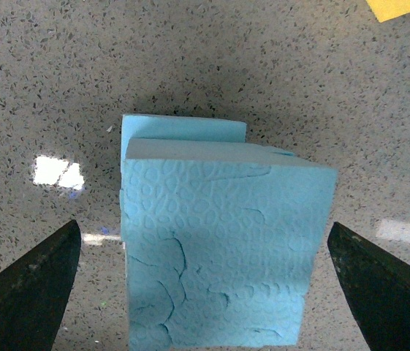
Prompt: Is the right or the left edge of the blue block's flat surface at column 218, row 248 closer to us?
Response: Left.

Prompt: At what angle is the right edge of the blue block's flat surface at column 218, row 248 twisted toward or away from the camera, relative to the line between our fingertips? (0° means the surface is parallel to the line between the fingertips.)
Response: Away by 5°.

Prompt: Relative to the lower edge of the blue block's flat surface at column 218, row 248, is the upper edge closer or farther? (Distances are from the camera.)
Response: Closer.

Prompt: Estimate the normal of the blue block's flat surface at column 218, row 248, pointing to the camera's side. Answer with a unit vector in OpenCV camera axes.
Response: x=0.20, y=0.16, z=-0.97

